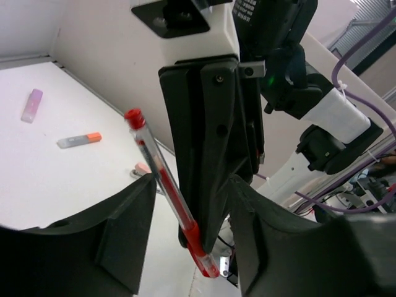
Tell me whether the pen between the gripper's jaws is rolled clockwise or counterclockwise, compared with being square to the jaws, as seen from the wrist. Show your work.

Ends: upper (132,109); lower (213,279)
Axis, lower to upper (right, down, forward): x=-0.27, y=-0.79, z=-0.55
Fingers: x=0.00, y=-0.76, z=0.65
Result: Counterclockwise.

